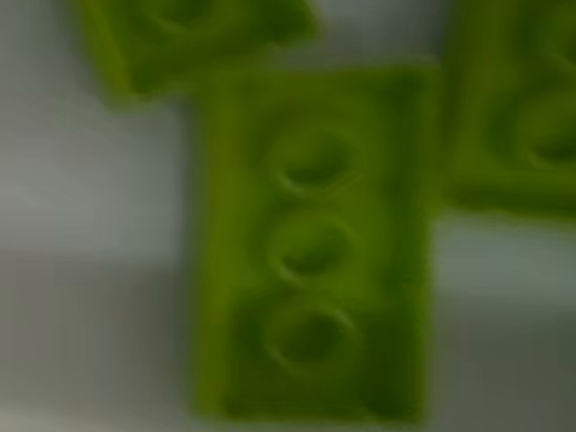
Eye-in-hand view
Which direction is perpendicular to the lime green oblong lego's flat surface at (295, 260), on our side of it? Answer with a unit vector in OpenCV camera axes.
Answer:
(0.45, -0.10, -0.89)
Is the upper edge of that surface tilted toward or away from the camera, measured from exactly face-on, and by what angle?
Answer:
4 degrees away from the camera
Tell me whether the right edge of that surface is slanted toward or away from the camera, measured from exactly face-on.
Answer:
away from the camera
